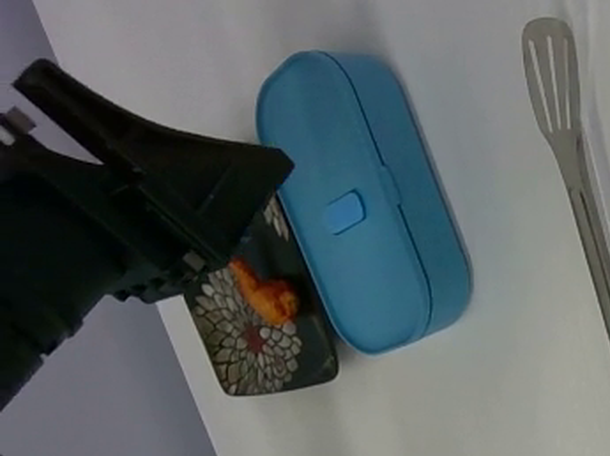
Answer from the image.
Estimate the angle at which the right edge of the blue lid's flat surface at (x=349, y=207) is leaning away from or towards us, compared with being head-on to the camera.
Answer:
towards us by 50°
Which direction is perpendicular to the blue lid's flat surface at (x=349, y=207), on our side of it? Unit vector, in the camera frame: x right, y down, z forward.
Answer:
[-0.79, 0.17, -0.59]
